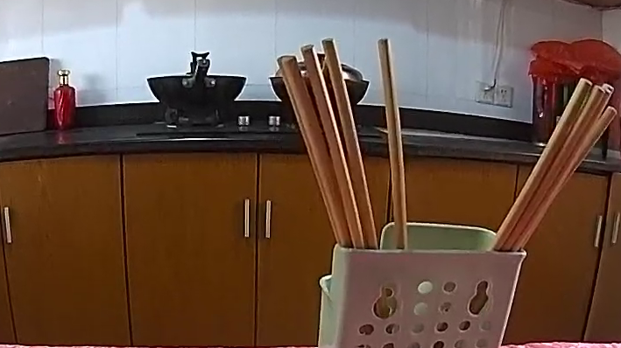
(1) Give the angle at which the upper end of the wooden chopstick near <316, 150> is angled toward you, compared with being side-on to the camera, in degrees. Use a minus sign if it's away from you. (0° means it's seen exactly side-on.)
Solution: 28
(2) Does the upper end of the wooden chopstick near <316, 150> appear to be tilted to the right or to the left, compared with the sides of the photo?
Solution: To the left.
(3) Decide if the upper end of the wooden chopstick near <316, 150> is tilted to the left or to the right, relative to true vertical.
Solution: To the left.
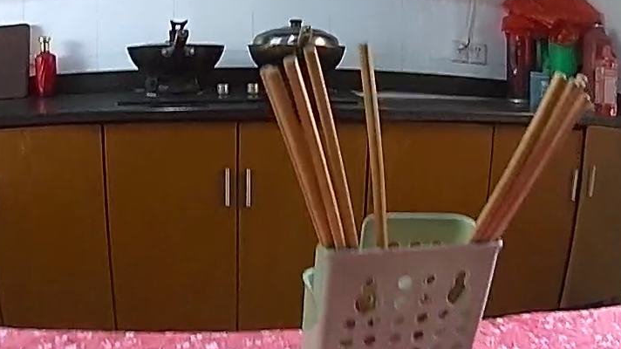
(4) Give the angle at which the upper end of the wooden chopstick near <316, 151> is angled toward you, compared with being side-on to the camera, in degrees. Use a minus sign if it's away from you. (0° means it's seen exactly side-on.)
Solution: 31
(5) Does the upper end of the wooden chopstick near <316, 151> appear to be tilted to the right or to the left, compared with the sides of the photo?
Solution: To the left.
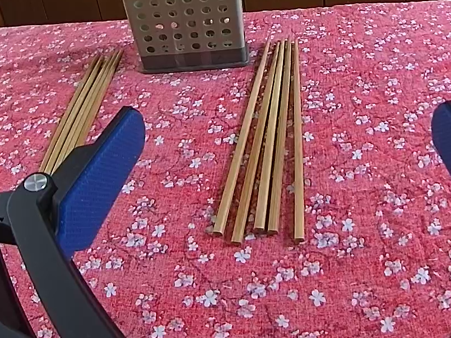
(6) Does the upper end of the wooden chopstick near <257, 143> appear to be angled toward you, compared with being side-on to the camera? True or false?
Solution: False.
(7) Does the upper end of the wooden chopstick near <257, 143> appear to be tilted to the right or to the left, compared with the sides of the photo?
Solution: To the right.
